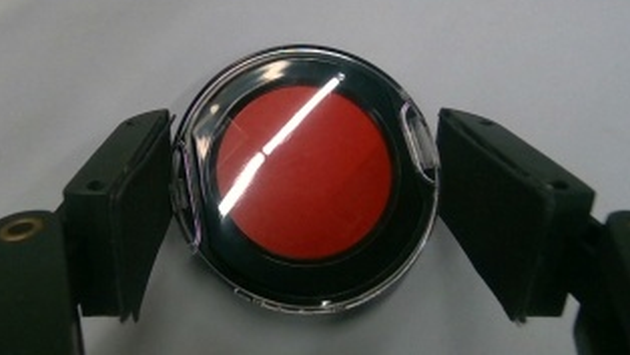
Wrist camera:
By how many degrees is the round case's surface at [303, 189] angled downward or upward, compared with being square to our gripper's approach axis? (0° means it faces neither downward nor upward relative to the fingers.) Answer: Up by 37°.
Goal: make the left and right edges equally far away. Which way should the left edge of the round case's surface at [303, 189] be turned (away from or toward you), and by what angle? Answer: Turn it away from me by 7°.
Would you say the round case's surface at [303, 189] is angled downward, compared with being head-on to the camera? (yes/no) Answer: No.
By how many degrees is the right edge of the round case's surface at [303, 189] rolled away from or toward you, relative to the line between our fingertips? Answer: Away by 1°.
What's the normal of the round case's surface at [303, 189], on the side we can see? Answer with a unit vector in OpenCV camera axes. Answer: (0.15, -0.19, -0.97)
